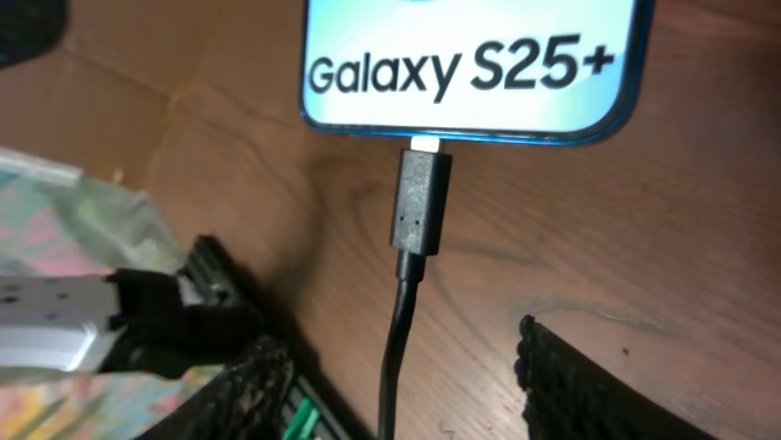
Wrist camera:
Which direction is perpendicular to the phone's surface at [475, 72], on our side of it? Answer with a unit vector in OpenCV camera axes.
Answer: (-0.49, 0.13, -0.86)
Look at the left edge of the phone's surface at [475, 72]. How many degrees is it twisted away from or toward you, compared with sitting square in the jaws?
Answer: 30° away
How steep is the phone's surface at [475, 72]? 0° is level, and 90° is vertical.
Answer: 22°
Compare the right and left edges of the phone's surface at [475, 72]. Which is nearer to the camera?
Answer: Right
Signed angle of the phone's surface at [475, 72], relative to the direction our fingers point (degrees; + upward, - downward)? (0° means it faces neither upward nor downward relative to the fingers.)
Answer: 16
